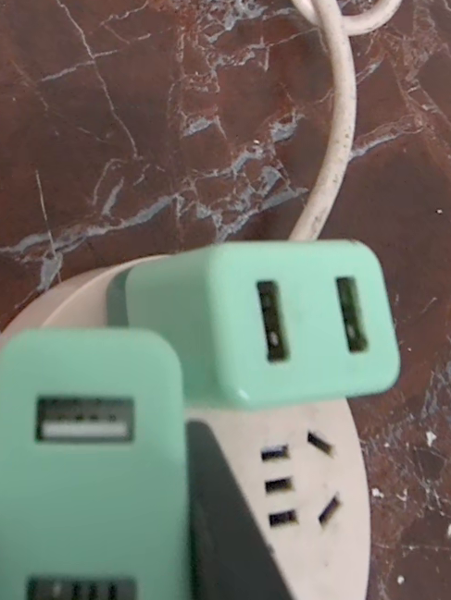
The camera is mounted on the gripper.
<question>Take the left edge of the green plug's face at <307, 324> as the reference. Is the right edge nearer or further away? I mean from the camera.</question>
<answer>further away</answer>
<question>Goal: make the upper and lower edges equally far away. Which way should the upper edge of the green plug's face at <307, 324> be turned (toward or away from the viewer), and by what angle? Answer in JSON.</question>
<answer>{"turn": "toward", "degrees": 8}</answer>
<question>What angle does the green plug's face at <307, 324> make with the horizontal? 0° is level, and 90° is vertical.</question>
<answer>2°</answer>
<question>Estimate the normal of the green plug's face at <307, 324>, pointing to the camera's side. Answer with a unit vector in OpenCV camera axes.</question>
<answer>x=0.55, y=-0.12, z=-0.82</answer>
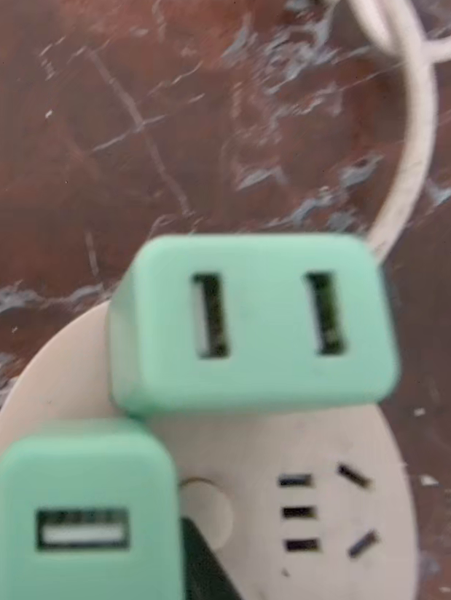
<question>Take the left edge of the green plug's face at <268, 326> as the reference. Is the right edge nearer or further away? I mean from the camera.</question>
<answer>further away</answer>
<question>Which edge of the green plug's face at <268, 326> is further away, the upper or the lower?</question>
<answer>upper</answer>
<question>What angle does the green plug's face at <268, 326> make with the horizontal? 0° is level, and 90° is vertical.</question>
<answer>2°</answer>
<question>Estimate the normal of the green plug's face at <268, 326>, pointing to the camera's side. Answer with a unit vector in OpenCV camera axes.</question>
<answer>x=0.30, y=-0.21, z=-0.93</answer>
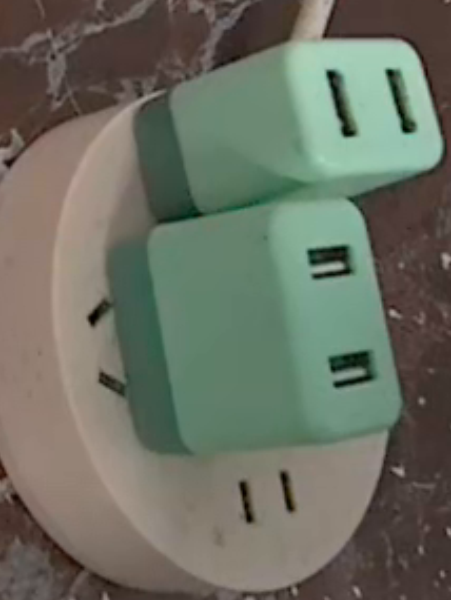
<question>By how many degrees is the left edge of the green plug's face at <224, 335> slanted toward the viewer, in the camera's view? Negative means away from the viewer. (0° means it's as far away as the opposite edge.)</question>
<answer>-41</answer>
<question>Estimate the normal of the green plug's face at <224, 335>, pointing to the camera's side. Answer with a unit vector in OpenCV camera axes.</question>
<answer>x=-0.65, y=0.09, z=-0.76</answer>
